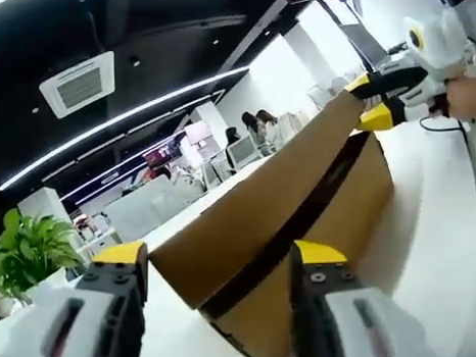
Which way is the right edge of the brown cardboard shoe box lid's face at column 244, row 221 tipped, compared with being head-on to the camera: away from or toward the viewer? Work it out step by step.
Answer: Normal (right, down, forward): x=0.40, y=-0.27, z=-0.88
Result: away
